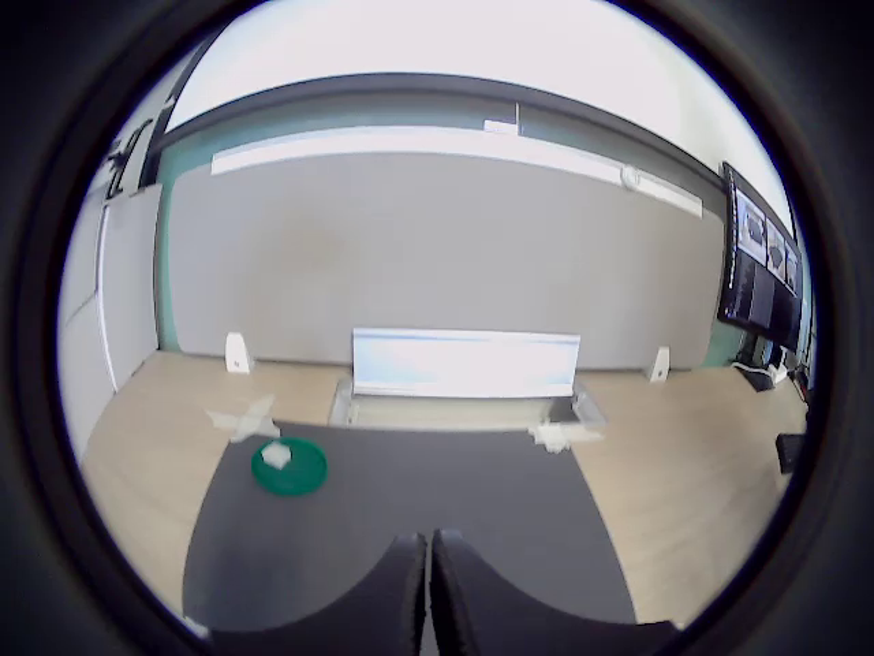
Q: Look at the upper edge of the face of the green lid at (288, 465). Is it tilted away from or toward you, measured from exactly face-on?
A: Away.
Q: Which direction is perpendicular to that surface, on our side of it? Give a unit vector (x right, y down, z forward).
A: [0.04, -0.91, -0.41]
